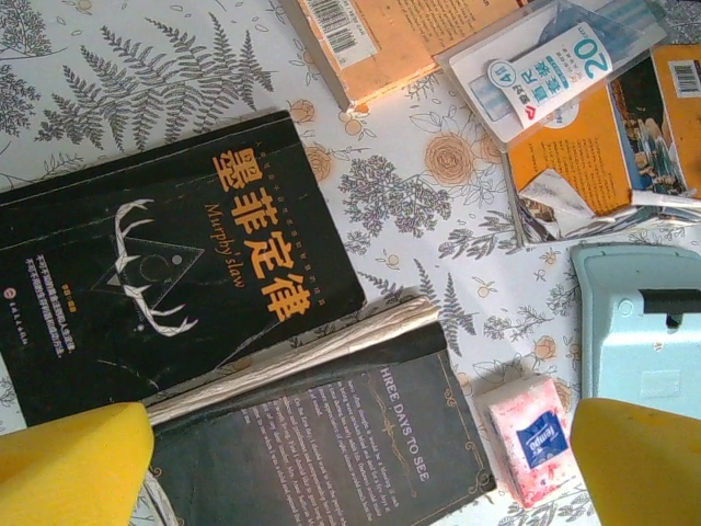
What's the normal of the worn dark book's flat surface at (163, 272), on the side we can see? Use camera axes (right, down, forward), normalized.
[0.16, -0.16, -0.97]

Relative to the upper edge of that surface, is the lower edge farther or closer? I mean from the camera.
closer

